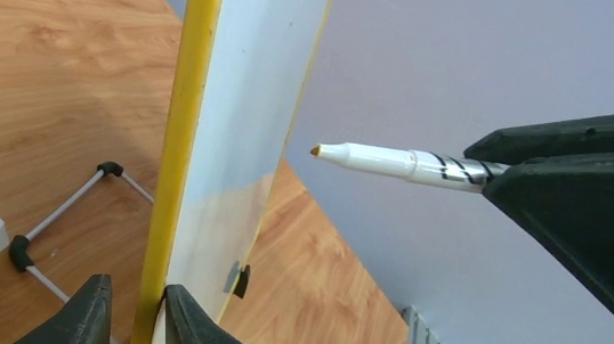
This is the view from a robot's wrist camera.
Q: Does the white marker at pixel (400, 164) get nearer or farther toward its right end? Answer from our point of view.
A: Farther.
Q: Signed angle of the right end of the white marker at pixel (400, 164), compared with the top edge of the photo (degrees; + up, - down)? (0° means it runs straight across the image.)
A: -10
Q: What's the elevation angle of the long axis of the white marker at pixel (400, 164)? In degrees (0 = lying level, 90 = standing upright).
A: 33 degrees.
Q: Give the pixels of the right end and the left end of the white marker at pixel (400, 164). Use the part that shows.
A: (503, 182) and (311, 148)
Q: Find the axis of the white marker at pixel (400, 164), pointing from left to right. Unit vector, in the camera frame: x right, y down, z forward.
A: (0.93, 0.18, 0.32)
